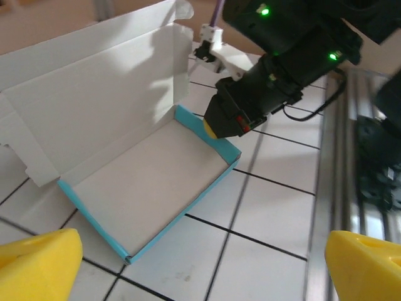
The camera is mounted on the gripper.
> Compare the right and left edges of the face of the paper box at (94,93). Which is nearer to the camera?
Left
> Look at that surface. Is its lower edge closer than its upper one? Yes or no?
No
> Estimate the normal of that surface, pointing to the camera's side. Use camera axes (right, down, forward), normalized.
(0.73, 0.60, -0.33)
